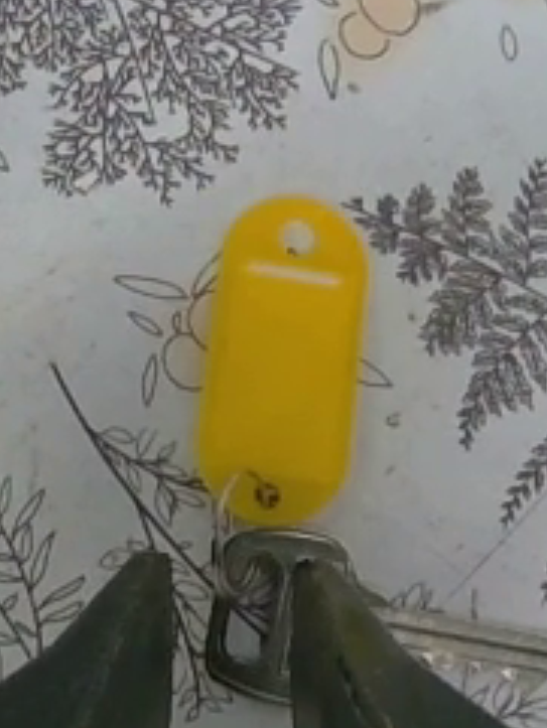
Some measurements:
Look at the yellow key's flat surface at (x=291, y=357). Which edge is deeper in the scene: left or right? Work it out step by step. Normal (right, down, forward): (0.15, -0.30, -0.94)
Result: the right edge
